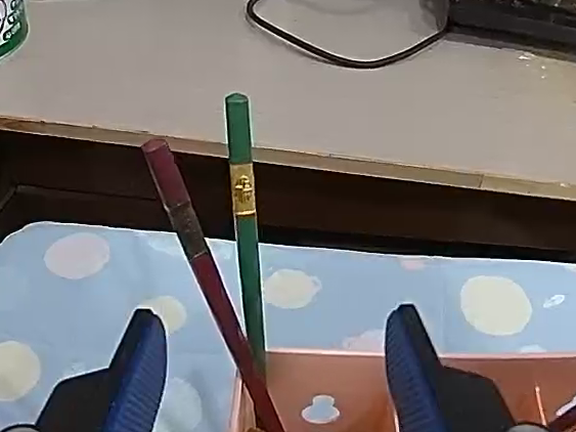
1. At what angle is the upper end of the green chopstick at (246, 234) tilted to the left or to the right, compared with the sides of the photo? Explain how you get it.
Ends: upper (235, 93); lower (258, 374)
Result: Left by 5 degrees
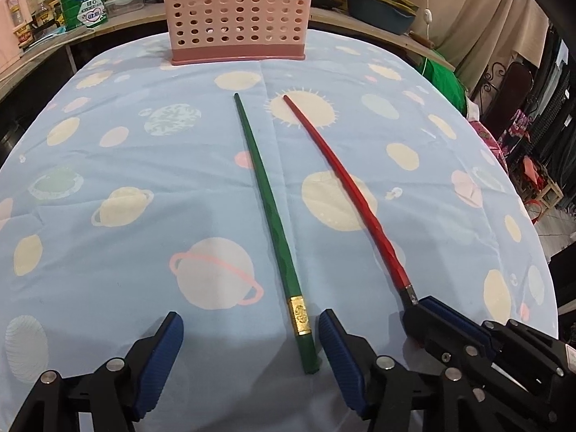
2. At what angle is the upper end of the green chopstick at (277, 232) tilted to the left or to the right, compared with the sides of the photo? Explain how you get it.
Ends: upper (235, 93); lower (312, 373)
Result: Left by 15 degrees
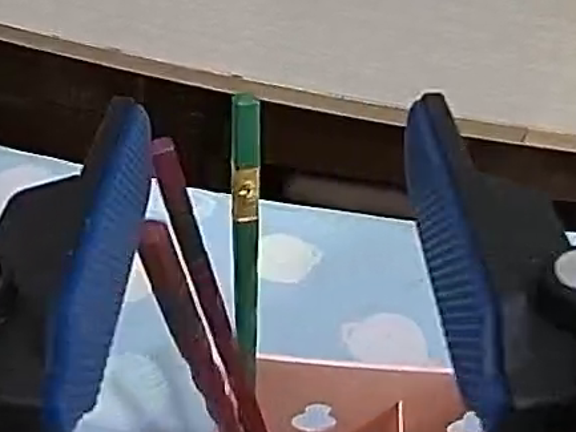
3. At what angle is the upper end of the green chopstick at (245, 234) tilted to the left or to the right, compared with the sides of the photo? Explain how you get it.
Ends: upper (246, 93); lower (246, 374)
Result: 0 degrees
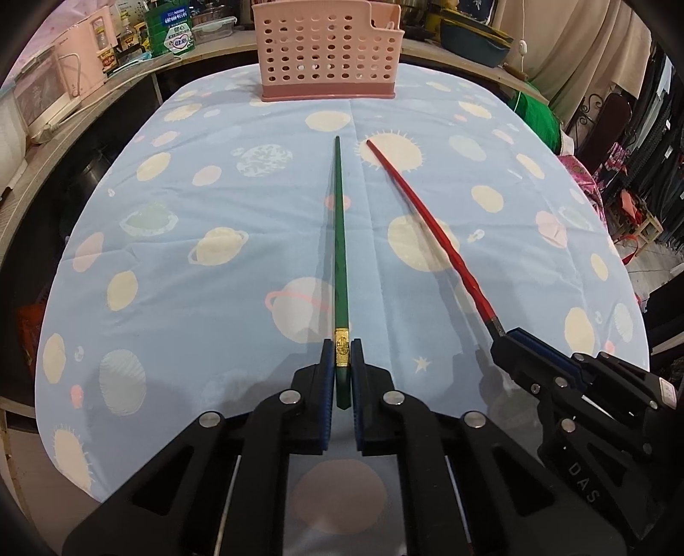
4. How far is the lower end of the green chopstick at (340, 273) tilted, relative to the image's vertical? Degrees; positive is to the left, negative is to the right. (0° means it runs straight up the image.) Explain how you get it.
Ends: lower (344, 409); upper (337, 136)
Result: -1
